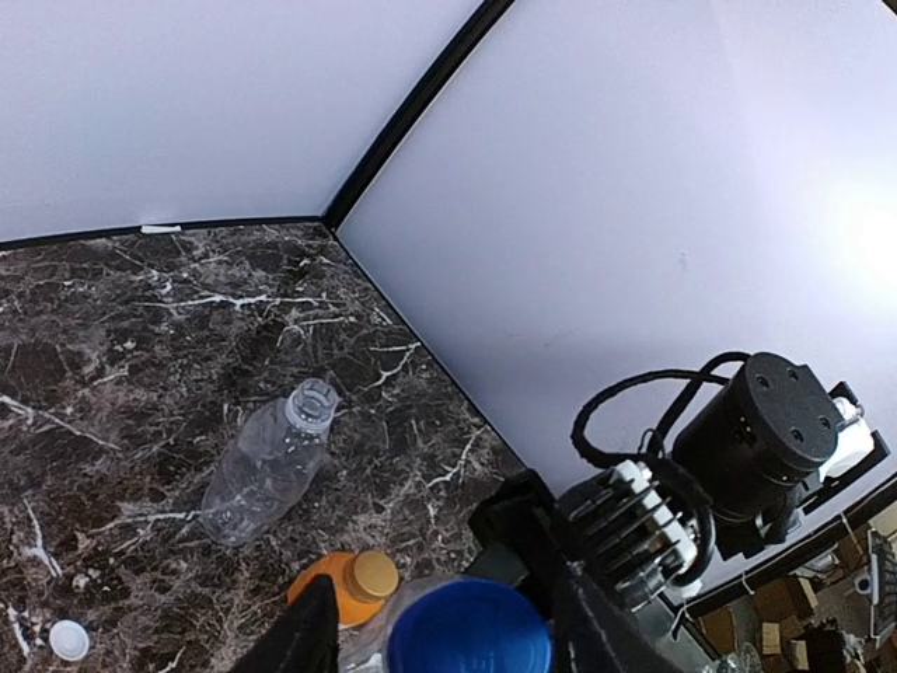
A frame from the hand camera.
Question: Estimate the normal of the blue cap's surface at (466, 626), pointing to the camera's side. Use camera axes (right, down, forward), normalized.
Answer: x=0.15, y=-0.67, z=-0.72

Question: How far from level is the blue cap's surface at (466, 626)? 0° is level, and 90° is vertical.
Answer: 30°.

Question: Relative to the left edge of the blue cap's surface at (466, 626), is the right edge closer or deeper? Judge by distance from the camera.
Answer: Deeper.

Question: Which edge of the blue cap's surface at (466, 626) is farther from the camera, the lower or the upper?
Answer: The upper edge.

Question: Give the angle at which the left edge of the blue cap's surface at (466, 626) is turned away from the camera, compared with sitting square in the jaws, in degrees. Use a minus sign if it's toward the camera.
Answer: -9

